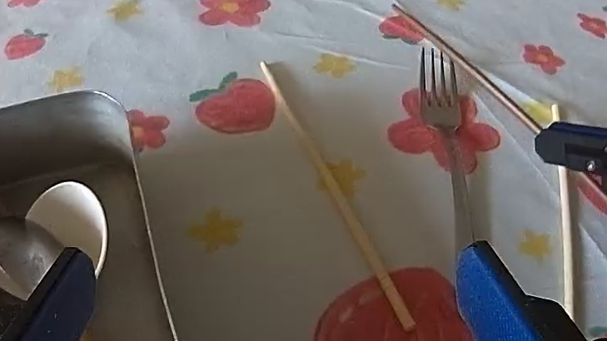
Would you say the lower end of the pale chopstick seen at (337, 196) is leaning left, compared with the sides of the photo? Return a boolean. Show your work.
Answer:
Ends: lower (413, 329); upper (259, 62)
Result: False
